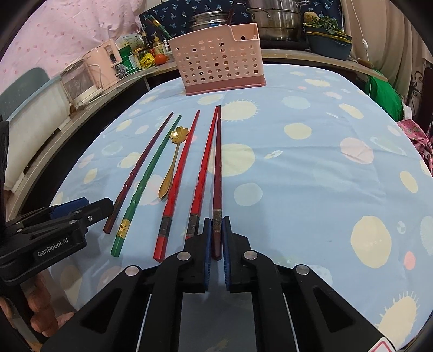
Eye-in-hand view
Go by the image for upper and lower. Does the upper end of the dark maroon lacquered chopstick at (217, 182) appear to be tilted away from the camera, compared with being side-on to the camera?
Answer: Yes.
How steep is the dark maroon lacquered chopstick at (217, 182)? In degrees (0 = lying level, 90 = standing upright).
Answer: 1°.
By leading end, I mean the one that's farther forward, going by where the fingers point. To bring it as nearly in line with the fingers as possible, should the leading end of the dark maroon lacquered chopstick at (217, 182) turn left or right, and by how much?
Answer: Turn it left by 1°.
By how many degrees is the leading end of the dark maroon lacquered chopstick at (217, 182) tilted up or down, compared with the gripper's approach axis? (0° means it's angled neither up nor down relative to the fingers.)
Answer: Up by 34°.
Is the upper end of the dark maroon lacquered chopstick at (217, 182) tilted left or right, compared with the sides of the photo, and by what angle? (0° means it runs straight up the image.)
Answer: Right by 1°.
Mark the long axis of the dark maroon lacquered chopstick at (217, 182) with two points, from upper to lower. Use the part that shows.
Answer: (219, 105) and (216, 260)
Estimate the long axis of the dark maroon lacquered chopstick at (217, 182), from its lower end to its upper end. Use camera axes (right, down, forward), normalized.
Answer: (0.02, -0.73, 0.68)
